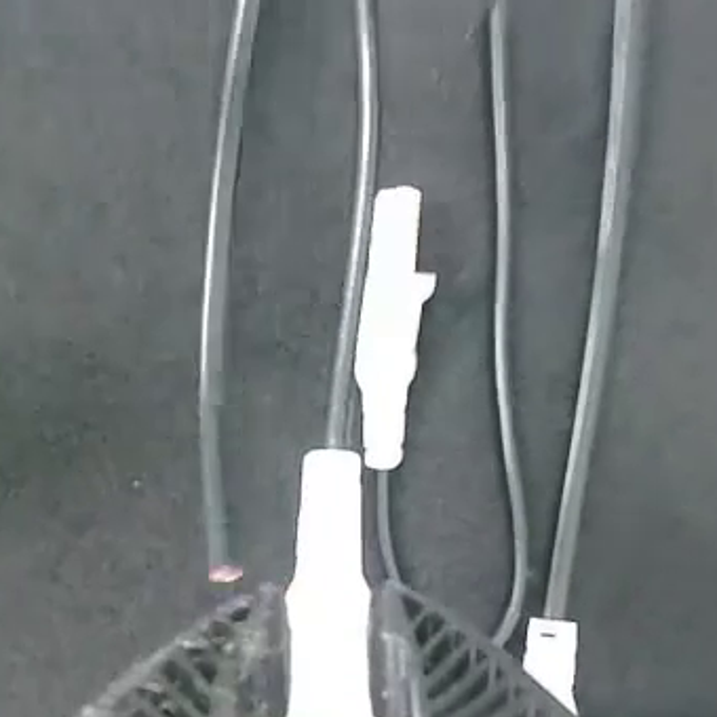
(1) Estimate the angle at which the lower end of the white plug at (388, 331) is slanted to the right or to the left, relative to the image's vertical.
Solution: Left by 4°.
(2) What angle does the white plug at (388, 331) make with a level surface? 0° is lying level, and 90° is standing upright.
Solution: 5°.
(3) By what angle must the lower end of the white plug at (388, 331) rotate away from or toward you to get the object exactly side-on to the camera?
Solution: Turn it toward me by 4°.
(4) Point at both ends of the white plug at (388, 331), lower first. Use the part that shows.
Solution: (378, 469) and (399, 186)
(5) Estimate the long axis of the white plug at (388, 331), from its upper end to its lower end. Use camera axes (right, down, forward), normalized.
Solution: x=-0.07, y=0.99, z=0.10
